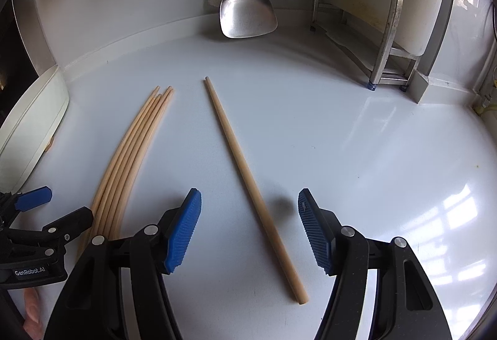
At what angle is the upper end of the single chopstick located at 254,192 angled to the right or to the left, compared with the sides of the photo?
left by 24 degrees
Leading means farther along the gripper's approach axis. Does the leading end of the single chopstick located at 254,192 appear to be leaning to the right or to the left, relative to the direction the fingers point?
left
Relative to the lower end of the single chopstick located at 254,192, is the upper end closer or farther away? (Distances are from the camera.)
farther away
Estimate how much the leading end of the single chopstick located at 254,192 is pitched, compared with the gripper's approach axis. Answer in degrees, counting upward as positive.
39
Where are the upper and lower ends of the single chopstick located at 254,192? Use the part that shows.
206,77 and 305,303
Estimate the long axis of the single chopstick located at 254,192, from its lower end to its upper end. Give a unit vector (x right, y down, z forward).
[-0.36, -0.81, 0.47]
